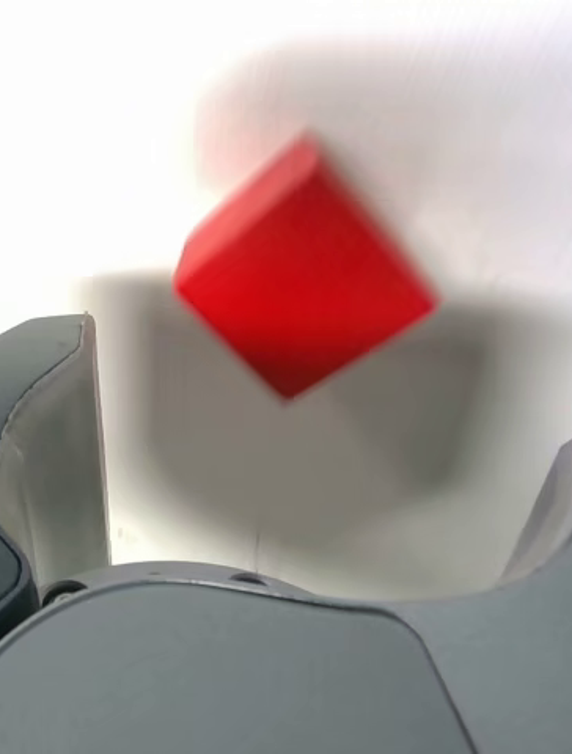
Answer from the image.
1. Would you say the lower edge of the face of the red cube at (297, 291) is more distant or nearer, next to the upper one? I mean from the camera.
More distant
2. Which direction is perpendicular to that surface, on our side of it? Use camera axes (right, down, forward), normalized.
x=0.07, y=0.48, z=-0.87
